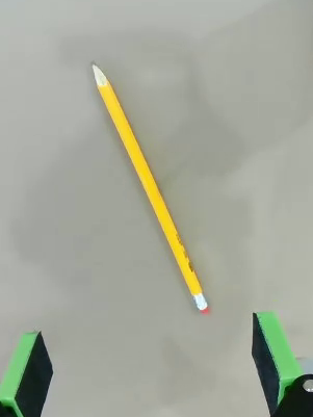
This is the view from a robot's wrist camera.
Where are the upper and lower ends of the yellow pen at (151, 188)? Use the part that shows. (93, 64) and (206, 313)
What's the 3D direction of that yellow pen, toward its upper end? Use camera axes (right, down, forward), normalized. x=-0.40, y=-0.88, z=-0.26
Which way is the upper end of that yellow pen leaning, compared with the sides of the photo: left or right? Left
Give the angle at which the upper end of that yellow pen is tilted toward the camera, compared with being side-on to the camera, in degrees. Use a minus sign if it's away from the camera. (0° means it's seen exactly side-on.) 13
